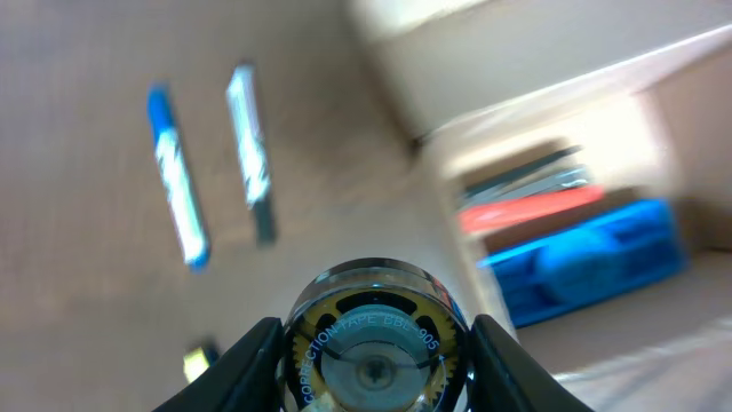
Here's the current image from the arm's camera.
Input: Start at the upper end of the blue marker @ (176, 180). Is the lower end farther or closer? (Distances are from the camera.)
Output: closer
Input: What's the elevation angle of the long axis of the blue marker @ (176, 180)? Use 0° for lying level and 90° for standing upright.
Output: 5°
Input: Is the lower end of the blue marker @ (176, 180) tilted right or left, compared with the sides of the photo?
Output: right
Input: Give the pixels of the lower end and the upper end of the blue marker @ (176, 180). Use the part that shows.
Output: (200, 268) and (151, 85)
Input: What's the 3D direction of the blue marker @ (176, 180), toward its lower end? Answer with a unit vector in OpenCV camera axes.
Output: (0.33, 0.93, -0.16)
